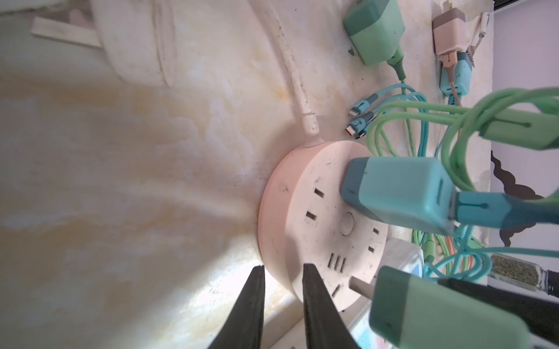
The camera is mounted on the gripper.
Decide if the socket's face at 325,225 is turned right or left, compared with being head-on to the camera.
right
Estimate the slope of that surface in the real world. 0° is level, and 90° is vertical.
0 degrees
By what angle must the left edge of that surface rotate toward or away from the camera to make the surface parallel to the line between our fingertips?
turn it away from the camera by 34 degrees
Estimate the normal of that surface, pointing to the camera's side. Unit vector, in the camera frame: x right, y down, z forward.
[0.55, 0.06, -0.83]
